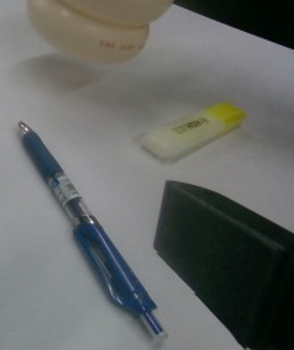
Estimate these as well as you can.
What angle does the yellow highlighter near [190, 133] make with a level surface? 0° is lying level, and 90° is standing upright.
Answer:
1°.
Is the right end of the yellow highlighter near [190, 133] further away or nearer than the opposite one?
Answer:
Further away.
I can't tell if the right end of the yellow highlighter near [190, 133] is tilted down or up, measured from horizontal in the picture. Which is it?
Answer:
Up.
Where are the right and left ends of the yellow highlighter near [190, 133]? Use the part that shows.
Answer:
[242, 108] and [146, 154]
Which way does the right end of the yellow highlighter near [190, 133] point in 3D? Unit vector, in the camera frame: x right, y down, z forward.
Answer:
[0.54, -0.32, 0.78]
